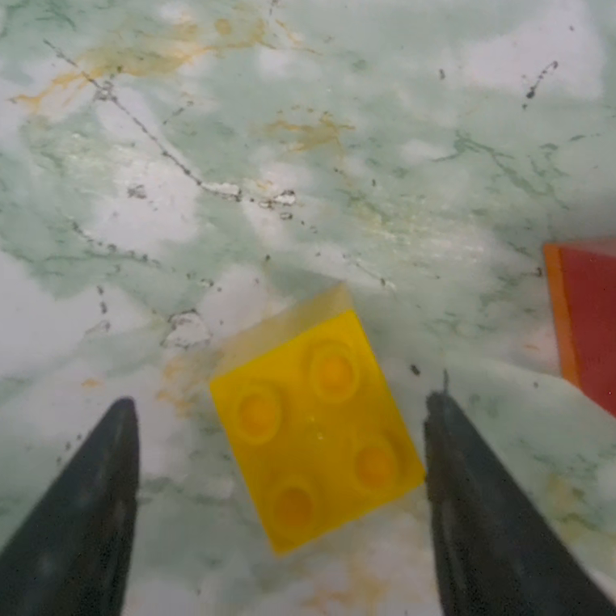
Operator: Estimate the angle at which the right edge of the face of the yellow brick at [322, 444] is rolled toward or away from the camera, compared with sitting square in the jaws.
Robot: 5° toward the camera
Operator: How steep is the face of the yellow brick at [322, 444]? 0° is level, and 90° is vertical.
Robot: 5°
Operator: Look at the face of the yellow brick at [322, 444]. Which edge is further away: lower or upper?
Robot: the lower edge
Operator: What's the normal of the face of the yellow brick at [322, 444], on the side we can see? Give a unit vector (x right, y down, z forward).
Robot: [-0.01, 0.08, -1.00]
